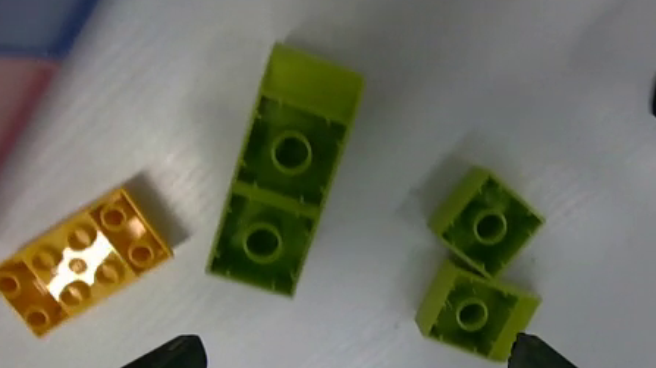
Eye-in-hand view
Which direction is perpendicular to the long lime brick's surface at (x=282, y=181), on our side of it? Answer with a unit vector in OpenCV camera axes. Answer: [0.02, 0.14, -0.99]
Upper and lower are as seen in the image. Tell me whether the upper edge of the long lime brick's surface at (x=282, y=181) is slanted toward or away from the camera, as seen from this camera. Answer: Toward the camera.
